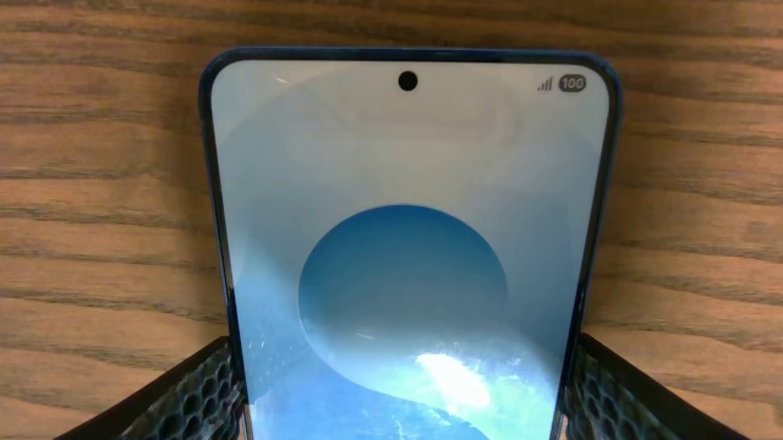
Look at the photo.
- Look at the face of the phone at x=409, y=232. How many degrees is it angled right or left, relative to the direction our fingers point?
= Left by 1°.
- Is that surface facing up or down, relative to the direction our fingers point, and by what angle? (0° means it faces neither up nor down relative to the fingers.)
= Up by 8°.
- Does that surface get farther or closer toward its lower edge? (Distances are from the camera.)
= Farther.
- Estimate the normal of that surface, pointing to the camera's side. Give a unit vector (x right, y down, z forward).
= x=-0.03, y=0.32, z=-0.95
